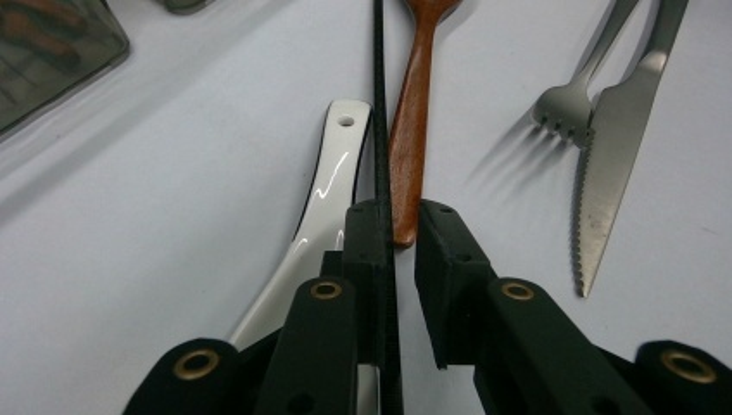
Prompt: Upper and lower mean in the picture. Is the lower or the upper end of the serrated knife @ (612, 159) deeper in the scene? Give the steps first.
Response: Ends: lower (566, 290); upper (668, 0)
Axis, upper to lower (right, down, forward): x=-0.51, y=0.77, z=-0.38
Result: upper

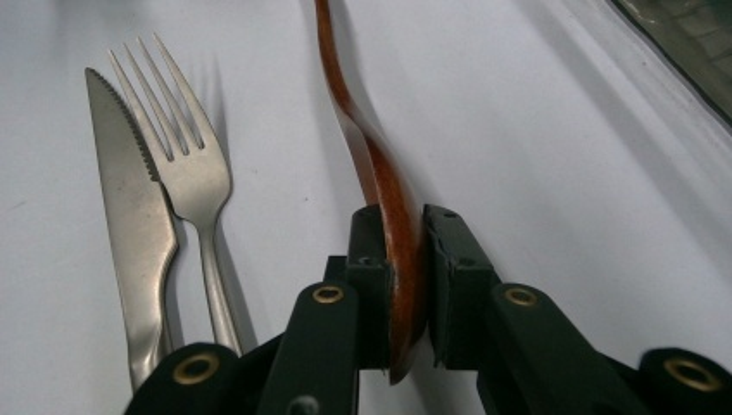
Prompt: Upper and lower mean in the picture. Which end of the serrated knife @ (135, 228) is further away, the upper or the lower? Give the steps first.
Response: Ends: upper (108, 70); lower (161, 381)
Axis, lower to upper (right, down, forward): x=-0.40, y=-0.82, z=0.41
Result: upper

